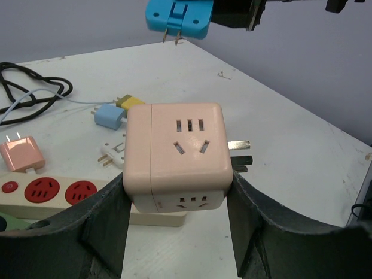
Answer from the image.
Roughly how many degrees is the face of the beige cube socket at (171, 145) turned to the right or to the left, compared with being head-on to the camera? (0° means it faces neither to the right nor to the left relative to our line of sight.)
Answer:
left by 3°
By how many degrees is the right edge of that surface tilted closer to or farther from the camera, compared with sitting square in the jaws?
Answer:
farther by 1°
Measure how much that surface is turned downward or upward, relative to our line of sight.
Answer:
up by 29°
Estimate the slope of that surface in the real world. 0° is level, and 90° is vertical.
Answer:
21°
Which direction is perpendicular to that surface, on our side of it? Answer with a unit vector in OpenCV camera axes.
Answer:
[0.00, -0.50, -0.86]
